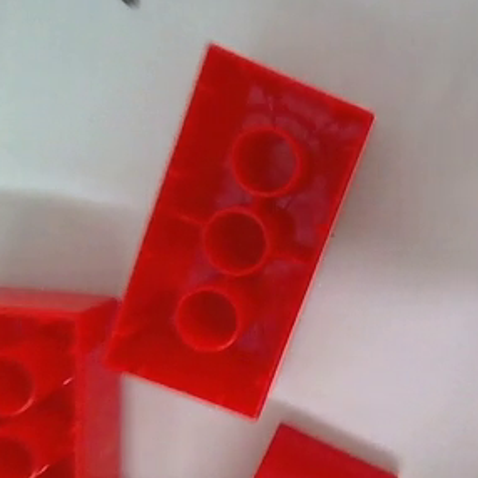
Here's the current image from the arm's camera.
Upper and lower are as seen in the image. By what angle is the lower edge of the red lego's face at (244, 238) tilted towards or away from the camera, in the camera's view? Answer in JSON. {"direction": "away", "degrees": 9}
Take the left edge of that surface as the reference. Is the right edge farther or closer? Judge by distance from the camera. Closer.
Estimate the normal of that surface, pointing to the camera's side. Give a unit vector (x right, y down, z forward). (-0.16, 0.15, -0.98)
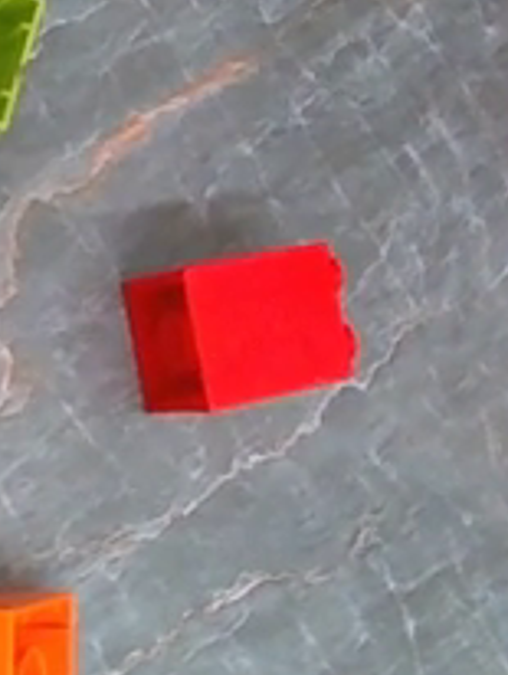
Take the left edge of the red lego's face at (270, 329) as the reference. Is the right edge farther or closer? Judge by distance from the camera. Farther.
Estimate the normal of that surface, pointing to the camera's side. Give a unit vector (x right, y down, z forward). (0.50, -0.05, -0.86)
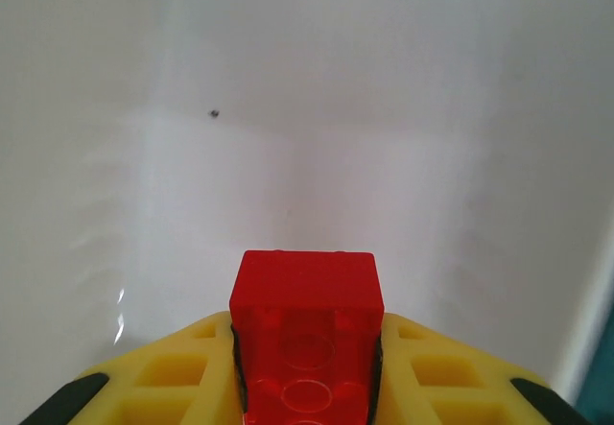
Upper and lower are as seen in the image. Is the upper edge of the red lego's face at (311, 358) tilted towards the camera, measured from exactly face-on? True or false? True.
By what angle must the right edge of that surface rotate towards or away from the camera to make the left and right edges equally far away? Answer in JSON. {"turn": "towards", "degrees": 1}
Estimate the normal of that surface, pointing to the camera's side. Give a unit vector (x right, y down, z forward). (0.01, 0.31, -0.95)
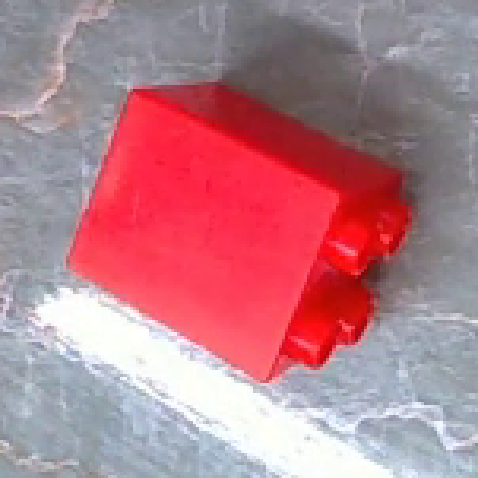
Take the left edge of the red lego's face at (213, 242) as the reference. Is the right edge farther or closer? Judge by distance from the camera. Closer.
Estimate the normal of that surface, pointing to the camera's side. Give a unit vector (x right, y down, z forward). (-0.41, 0.13, -0.90)
